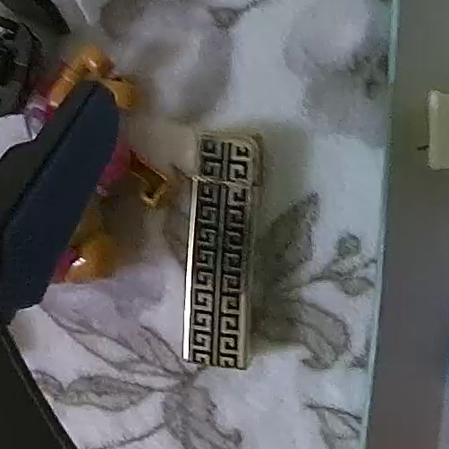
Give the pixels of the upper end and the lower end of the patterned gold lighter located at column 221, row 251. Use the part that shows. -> column 230, row 133 and column 214, row 368
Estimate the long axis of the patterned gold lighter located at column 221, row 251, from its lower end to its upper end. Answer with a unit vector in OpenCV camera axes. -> x=0.09, y=-0.99, z=-0.12
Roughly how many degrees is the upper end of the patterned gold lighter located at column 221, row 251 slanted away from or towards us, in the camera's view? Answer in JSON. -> {"direction": "towards", "degrees": 10}
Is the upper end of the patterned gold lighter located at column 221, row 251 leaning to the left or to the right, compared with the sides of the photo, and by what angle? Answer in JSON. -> {"direction": "right", "degrees": 4}
